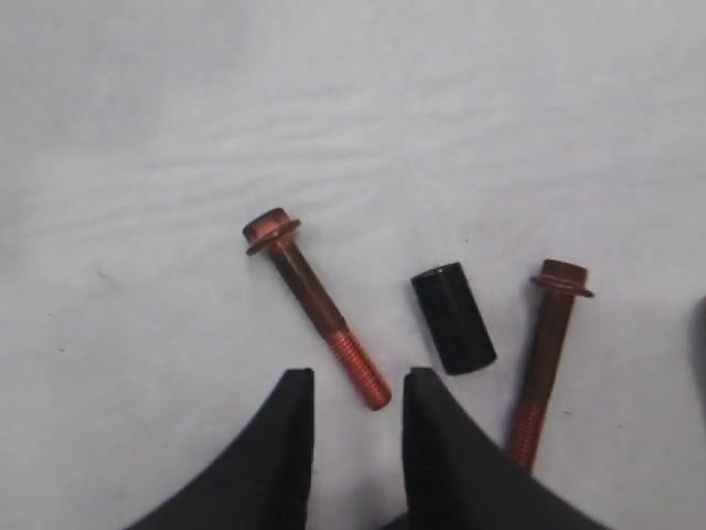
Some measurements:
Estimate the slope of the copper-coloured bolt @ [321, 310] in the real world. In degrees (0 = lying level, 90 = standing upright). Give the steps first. Ends: upper [258, 217]; lower [385, 405]
Axis, lower to upper (right, down, forward): x=-0.56, y=-0.83, z=-0.07
Up: x=0.06, y=-0.03, z=-1.00
Result: 4 degrees
